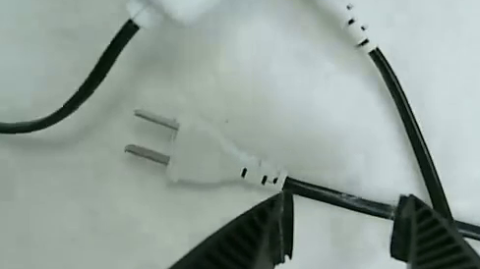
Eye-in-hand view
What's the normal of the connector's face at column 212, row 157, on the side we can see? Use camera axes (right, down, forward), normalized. (-0.24, 0.15, -0.96)
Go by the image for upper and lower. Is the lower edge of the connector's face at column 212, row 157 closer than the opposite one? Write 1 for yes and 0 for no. 0
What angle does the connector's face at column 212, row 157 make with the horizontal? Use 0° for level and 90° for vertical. 1°.
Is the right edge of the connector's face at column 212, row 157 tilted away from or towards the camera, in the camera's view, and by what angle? Towards by 17°.
